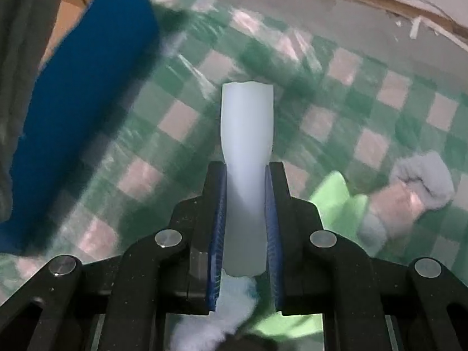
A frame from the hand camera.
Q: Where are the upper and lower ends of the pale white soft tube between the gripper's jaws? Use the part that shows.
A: (248, 81) and (244, 276)
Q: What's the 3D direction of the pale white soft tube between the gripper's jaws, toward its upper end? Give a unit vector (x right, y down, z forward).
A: (0.02, -1.00, -0.09)
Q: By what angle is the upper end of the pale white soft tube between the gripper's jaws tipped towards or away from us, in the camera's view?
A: Towards us by 6°
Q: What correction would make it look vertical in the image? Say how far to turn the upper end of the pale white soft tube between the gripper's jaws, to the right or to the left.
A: Turn it to the left by 1°
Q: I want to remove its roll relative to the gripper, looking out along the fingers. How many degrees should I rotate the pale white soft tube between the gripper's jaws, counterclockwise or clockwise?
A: Turn it counterclockwise by 1°
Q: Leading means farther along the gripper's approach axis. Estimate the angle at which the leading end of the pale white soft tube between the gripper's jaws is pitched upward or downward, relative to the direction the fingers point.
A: Upward by 66°
